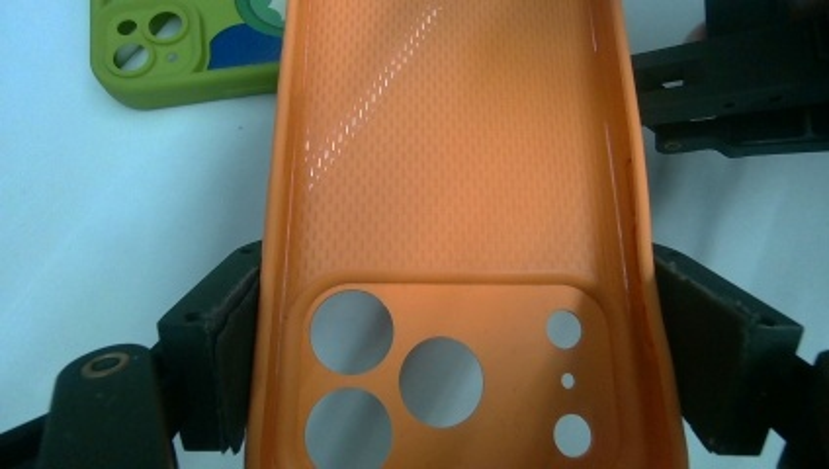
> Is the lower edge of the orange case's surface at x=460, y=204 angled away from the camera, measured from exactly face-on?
No
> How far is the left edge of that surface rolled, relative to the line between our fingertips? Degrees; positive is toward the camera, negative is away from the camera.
2
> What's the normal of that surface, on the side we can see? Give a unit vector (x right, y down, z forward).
x=0.04, y=-0.22, z=-0.97
